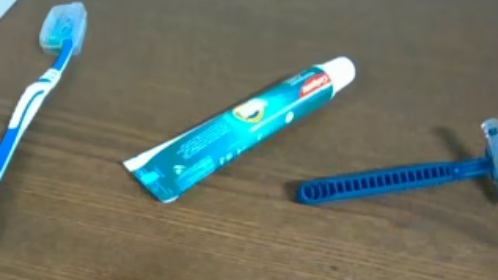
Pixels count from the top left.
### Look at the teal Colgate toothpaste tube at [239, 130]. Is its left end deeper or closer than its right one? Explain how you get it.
Ends: left [138, 190]; right [352, 63]
Axis, right to left (right, down, forward): x=-0.74, y=0.45, z=-0.50
Result: Closer

